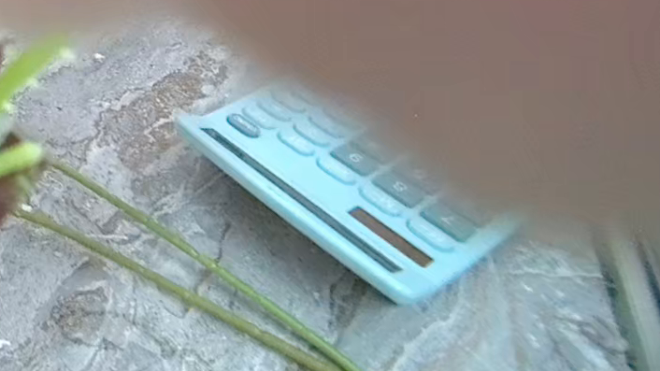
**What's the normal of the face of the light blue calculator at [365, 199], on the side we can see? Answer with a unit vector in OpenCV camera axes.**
x=0.40, y=-0.68, z=-0.61

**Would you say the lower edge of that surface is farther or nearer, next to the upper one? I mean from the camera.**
Nearer

